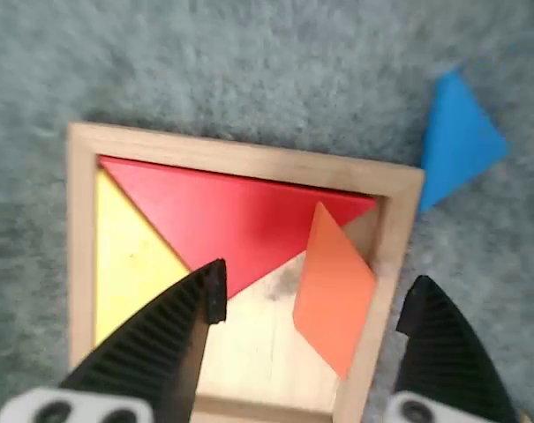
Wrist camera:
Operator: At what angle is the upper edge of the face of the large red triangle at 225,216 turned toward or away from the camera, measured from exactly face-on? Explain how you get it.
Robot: Normal (right, down, forward): [-0.04, 0.29, -0.96]
Result: toward the camera by 18 degrees
